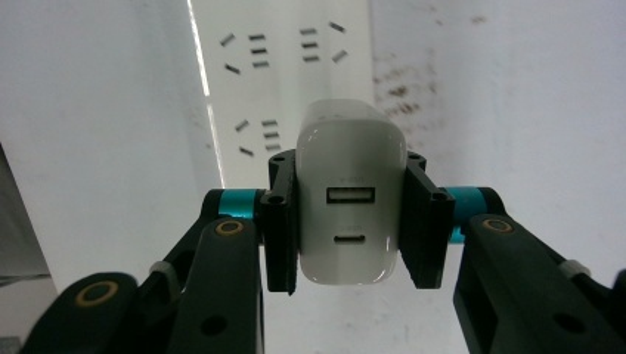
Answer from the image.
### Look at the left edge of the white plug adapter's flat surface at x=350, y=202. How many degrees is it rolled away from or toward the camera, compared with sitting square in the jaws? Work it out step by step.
Normal (right, down, forward): (0.00, 0.29, -0.96)
Line between the fingertips: (1.00, 0.01, 0.01)
Result: 1° away

